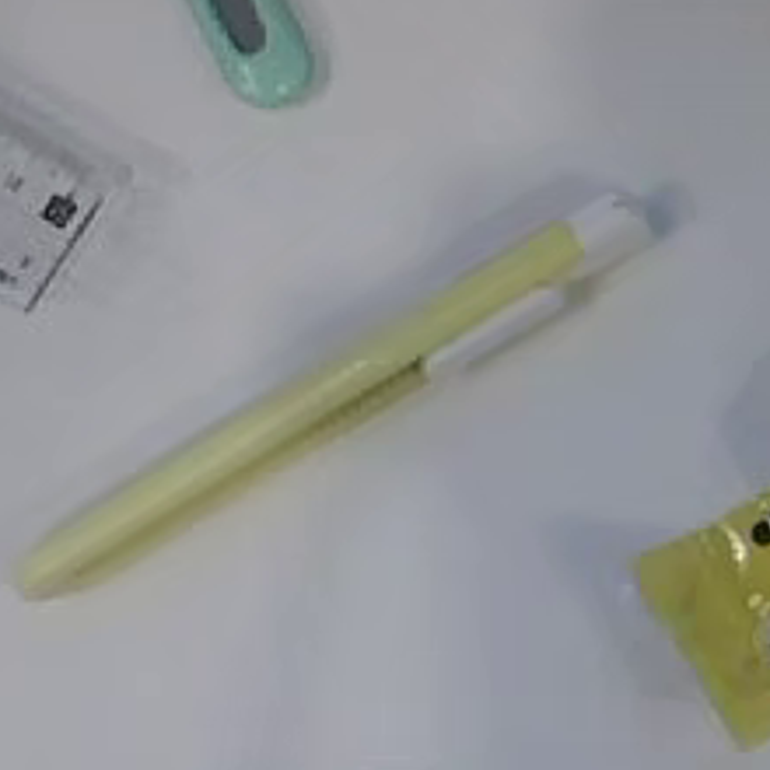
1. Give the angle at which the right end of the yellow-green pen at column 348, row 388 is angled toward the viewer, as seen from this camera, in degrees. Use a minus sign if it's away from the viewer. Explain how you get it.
Ends: right column 648, row 209; left column 16, row 585
Axis, left to right (right, down, forward): (0.83, -0.52, -0.21)
Result: 14
